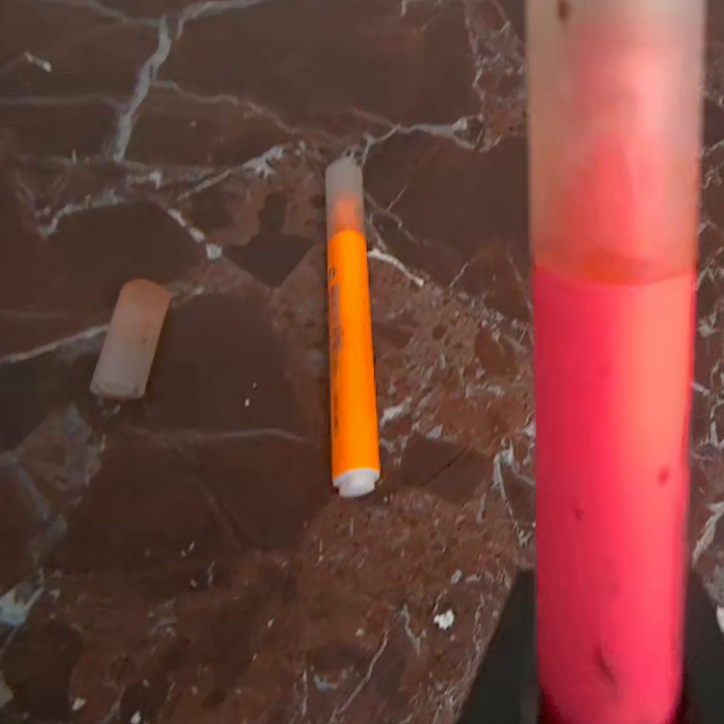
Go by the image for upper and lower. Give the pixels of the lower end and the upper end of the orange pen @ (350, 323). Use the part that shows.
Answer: (357, 496) and (343, 157)
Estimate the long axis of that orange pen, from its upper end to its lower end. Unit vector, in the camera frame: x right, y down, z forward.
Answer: x=0.07, y=0.91, z=-0.41
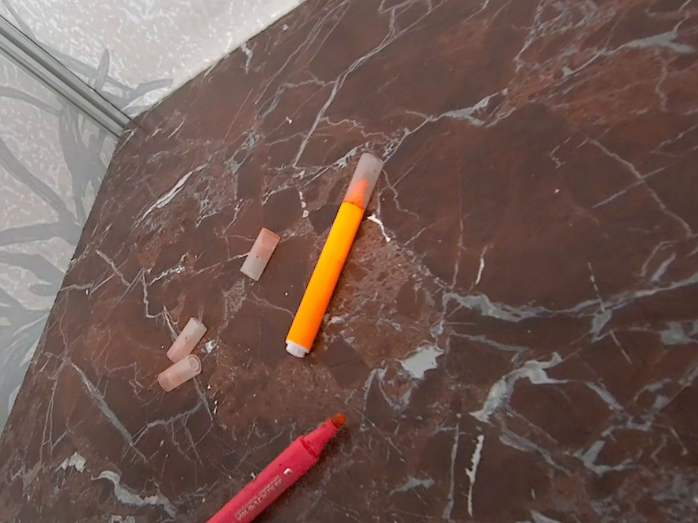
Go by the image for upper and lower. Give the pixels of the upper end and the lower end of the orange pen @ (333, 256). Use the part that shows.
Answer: (374, 154) and (293, 354)
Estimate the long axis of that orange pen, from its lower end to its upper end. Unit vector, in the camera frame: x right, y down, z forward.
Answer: x=0.36, y=-0.88, z=0.31
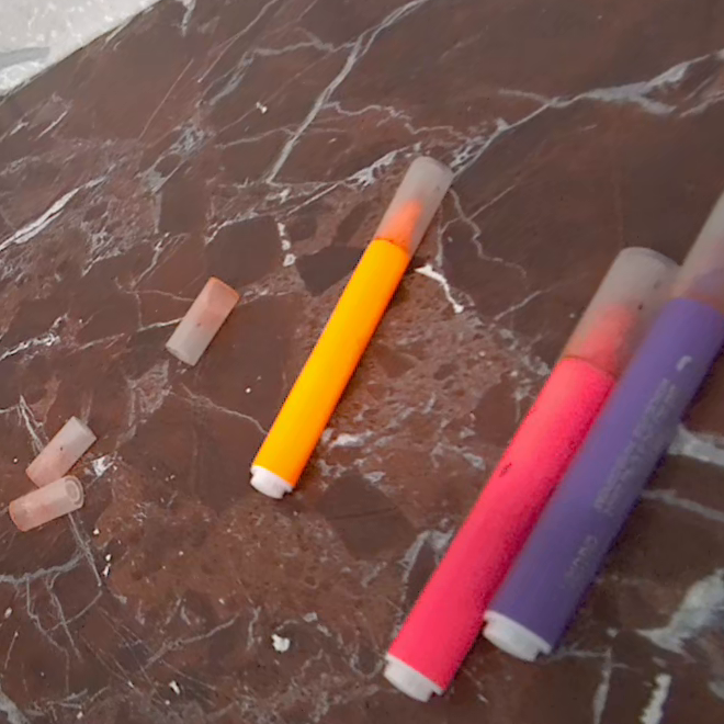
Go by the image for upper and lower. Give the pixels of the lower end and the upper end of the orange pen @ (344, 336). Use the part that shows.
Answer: (263, 493) and (436, 160)
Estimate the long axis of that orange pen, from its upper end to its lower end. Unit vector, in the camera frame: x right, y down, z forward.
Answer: x=-0.40, y=0.84, z=-0.37
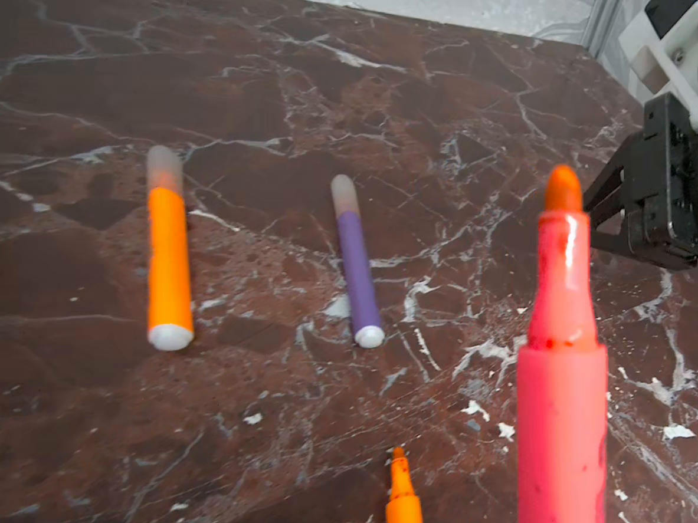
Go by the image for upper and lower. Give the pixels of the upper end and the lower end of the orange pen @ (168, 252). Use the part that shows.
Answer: (164, 146) and (171, 351)
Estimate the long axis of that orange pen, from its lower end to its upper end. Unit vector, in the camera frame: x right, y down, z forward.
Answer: x=-0.15, y=-0.70, z=0.70
